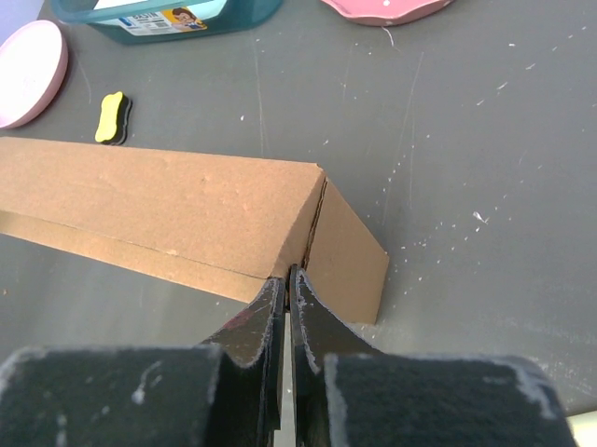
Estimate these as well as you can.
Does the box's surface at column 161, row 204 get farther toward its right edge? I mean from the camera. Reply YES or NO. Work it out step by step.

Normal (right, down, forward): x=-0.25, y=-0.55, z=-0.79
Result: NO

